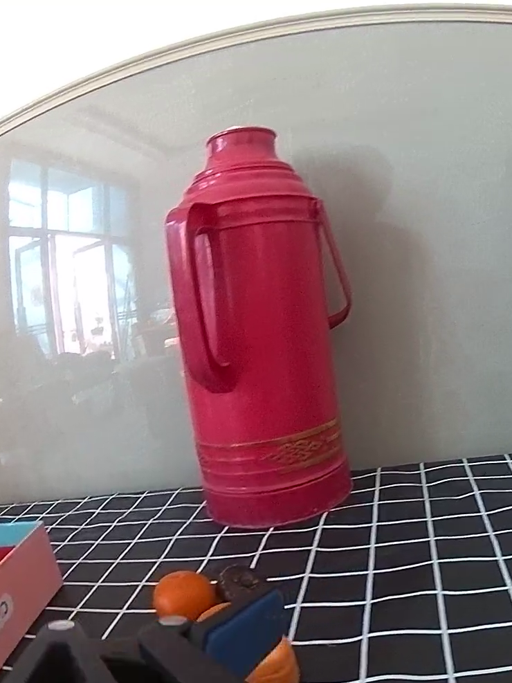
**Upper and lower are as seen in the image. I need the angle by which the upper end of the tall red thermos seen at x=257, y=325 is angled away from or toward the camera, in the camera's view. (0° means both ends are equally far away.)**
Toward the camera by 3 degrees

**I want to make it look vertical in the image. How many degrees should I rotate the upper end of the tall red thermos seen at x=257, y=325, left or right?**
Turn it right by 6 degrees

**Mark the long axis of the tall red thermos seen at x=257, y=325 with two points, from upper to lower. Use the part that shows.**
x=246, y=126 and x=288, y=524

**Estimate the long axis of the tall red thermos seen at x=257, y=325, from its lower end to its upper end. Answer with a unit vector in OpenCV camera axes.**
x=-0.14, y=-0.99, z=-0.07

